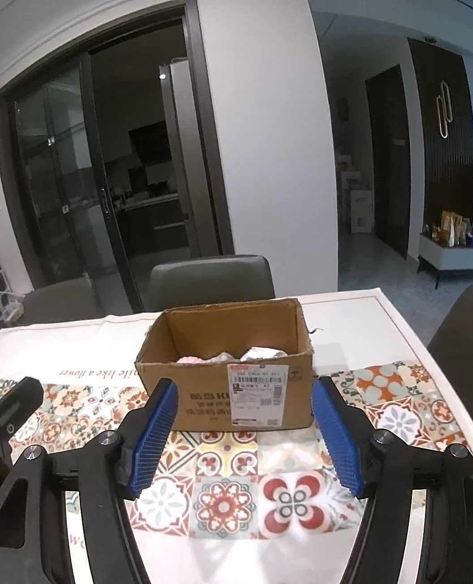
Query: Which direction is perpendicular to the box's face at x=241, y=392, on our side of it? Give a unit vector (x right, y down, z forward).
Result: [-0.08, 0.45, -0.89]
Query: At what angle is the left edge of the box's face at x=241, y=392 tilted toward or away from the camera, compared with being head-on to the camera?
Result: Away from the camera by 5 deg
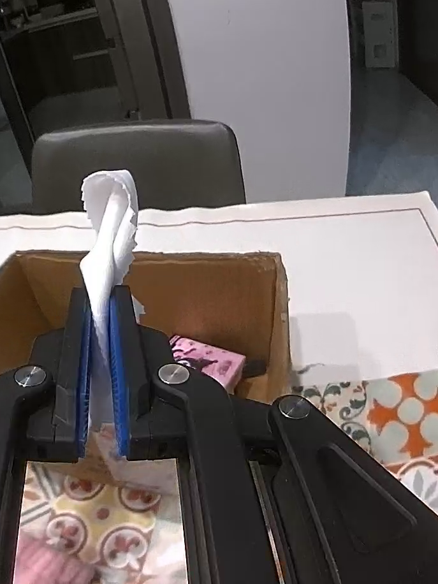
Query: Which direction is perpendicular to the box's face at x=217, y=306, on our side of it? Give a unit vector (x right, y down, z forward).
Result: [-0.09, 0.71, -0.70]
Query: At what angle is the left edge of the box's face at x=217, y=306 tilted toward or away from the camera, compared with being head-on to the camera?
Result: Away from the camera by 8 deg
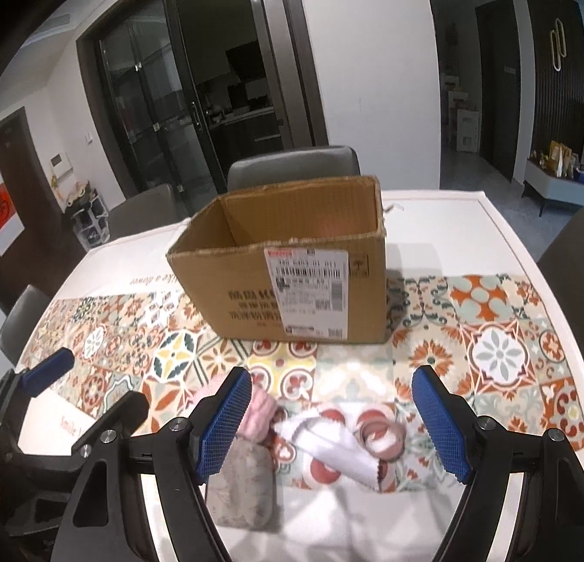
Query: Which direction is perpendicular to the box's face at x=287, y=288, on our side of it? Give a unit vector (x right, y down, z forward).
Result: [-0.22, 0.69, -0.69]
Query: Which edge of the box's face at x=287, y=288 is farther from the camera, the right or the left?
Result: The left edge
